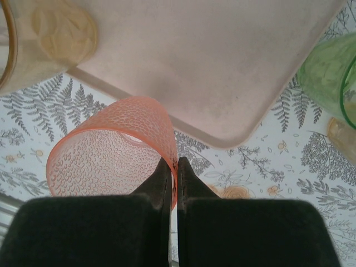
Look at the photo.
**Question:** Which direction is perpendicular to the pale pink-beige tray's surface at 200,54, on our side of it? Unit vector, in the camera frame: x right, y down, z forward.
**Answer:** [-0.03, 0.36, -0.93]

